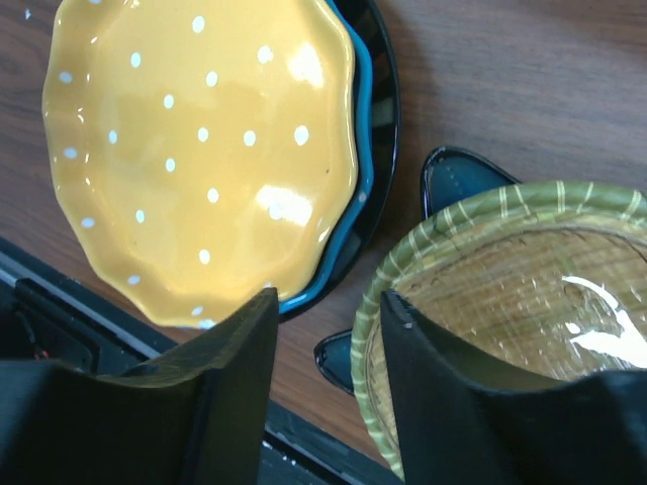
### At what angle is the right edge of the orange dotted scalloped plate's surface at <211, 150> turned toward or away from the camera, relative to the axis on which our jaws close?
Toward by 25 degrees

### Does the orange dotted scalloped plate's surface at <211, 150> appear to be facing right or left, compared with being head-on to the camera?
Left

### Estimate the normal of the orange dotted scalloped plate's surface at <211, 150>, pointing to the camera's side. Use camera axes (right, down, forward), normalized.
(-0.44, 0.16, -0.88)

